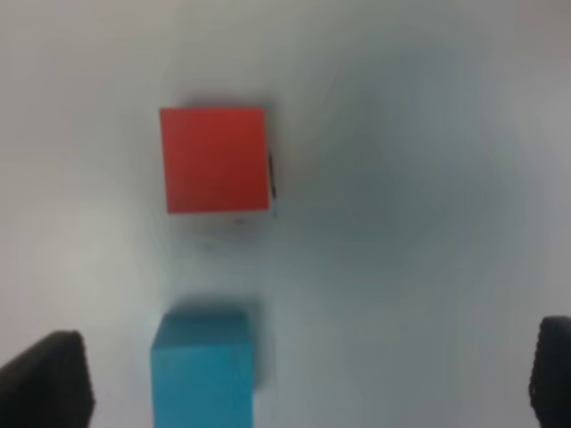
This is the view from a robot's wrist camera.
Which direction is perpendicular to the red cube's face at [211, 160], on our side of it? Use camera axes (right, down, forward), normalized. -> x=0.16, y=0.08, z=-0.98
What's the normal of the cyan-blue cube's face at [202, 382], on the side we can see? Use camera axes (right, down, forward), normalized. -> x=0.16, y=0.11, z=-0.98
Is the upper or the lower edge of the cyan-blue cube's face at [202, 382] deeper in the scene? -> lower
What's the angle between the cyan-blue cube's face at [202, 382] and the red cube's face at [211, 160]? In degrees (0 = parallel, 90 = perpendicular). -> 2 deg
